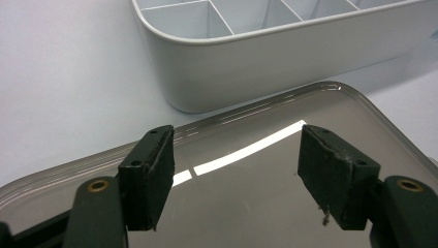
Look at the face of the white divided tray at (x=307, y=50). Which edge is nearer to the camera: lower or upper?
the upper edge
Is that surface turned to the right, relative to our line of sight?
yes
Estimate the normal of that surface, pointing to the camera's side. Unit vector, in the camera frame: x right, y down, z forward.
(0.37, 0.84, -0.39)
